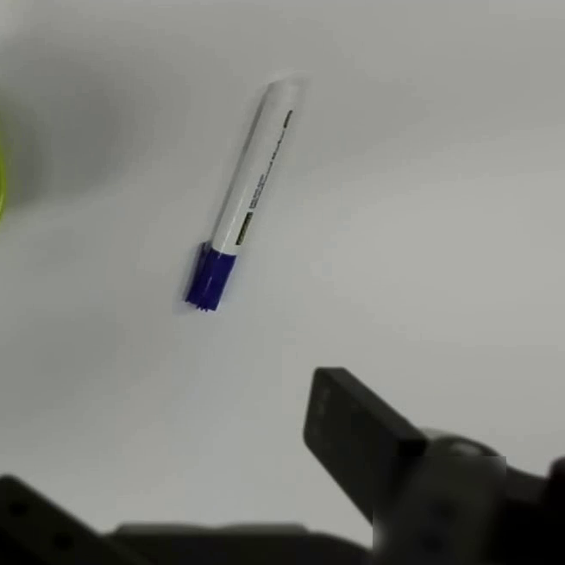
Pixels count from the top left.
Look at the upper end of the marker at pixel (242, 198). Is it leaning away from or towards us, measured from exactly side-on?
Towards
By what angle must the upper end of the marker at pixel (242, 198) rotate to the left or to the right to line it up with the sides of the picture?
Turn it left by 21 deg
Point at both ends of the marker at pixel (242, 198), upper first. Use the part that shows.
(290, 76) and (199, 308)
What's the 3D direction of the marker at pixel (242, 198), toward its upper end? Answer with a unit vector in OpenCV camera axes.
x=0.36, y=-0.90, z=-0.25
